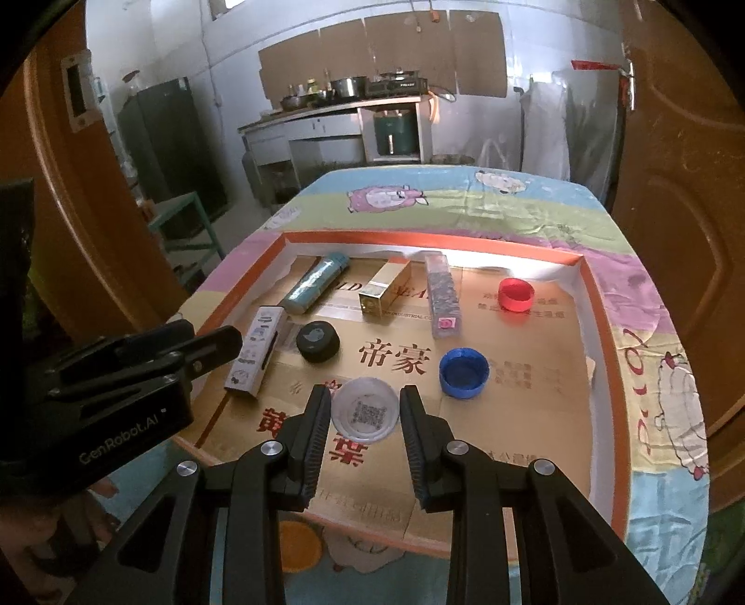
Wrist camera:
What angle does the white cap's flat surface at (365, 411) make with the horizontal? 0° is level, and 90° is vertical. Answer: 25°
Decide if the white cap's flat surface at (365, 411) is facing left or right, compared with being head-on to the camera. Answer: left
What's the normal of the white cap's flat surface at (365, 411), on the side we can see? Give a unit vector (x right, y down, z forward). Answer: x=-0.17, y=-0.33, z=-0.93
